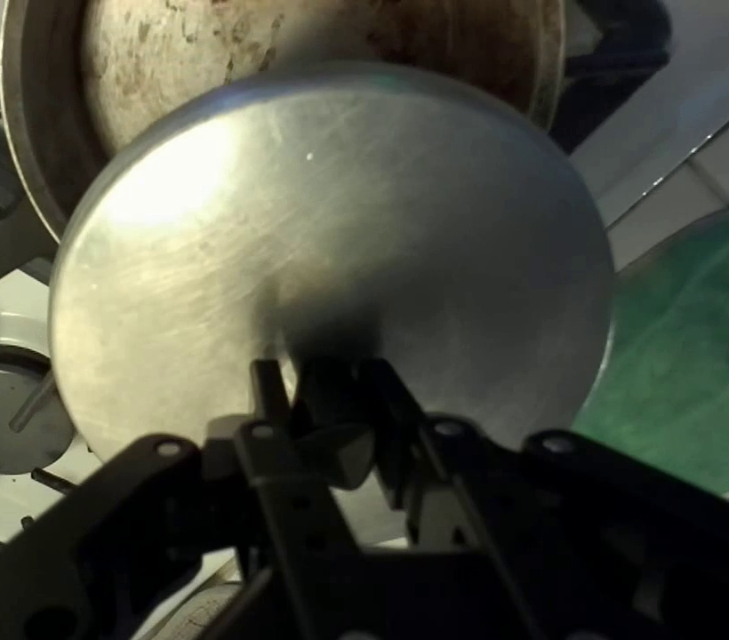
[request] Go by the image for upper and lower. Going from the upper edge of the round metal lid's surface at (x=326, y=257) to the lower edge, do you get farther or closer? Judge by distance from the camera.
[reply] farther
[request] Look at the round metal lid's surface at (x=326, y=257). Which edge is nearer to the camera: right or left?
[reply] the left edge
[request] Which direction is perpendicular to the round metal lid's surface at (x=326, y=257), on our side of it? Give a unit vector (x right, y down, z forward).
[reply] x=0.19, y=0.52, z=-0.83
